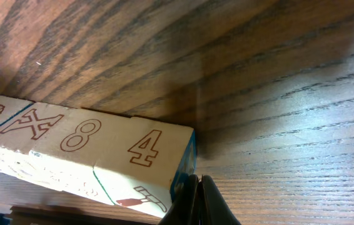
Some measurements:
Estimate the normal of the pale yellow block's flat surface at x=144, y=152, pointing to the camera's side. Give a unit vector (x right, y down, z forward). x=-0.17, y=-0.68, z=-0.71
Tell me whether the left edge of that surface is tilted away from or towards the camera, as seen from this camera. away
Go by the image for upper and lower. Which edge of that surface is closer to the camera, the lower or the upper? lower
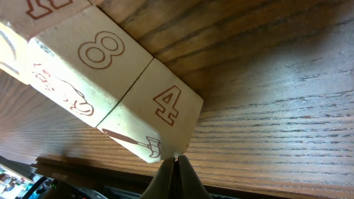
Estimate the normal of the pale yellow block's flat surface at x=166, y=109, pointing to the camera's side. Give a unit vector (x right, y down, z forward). x=0.54, y=-0.25, z=-0.80
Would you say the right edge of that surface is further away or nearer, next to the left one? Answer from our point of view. further away
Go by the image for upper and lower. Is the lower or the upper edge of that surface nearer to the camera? lower
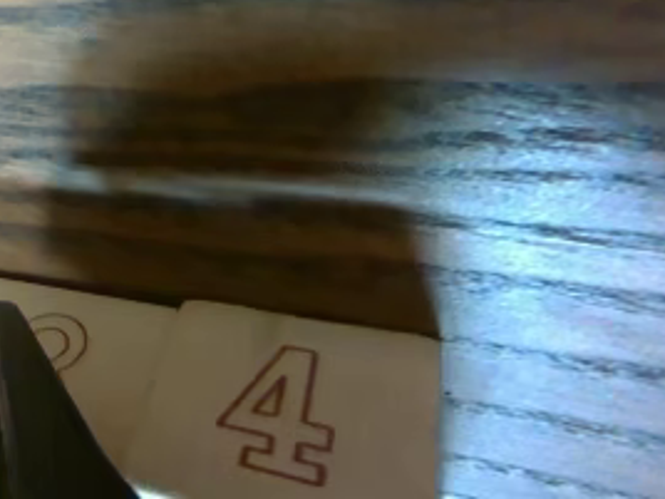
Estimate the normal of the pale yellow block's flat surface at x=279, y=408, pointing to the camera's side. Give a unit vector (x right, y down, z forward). x=0.03, y=-0.80, z=-0.61
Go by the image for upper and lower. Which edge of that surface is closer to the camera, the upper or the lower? lower
